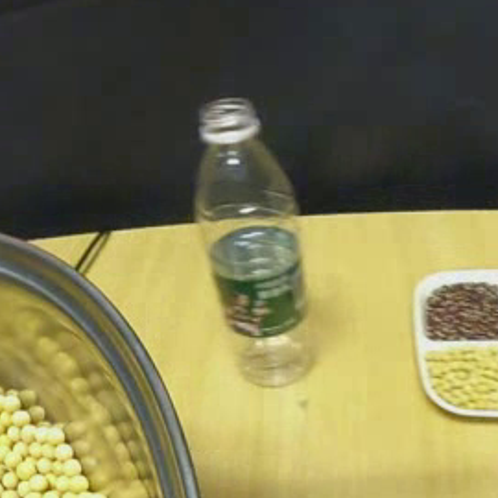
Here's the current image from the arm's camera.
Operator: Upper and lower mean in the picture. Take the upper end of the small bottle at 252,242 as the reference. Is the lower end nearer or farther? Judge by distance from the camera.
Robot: farther
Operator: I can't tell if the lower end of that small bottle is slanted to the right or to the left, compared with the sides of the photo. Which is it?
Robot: right
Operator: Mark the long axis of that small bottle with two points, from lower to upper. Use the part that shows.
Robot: 280,385 and 223,99
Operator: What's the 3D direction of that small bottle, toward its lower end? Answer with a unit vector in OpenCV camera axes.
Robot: x=0.16, y=0.88, z=0.44
